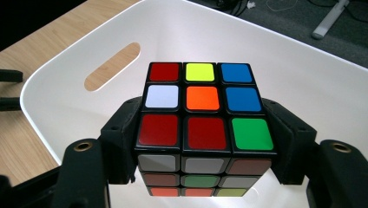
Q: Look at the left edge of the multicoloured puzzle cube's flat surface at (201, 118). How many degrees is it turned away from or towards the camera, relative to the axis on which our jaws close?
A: 0°.
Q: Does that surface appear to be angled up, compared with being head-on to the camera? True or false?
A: True.
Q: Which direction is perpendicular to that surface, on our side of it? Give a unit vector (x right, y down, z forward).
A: x=0.01, y=-0.60, z=-0.80
